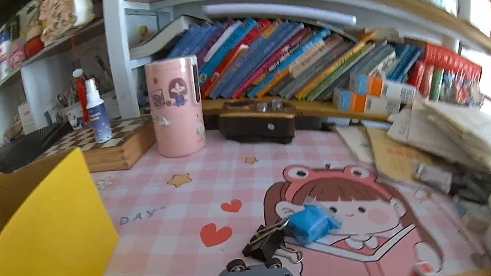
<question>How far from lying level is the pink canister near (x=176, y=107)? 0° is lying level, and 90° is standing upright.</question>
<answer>88°</answer>
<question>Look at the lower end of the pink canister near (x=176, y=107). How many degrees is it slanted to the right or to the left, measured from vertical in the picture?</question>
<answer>8° right</answer>
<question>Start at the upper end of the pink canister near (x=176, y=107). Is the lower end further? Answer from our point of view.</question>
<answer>yes</answer>
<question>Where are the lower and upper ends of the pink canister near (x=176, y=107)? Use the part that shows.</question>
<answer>(x=183, y=156) and (x=170, y=58)</answer>
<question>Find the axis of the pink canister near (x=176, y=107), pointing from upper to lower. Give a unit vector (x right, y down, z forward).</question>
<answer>[0.03, 0.92, 0.38]</answer>
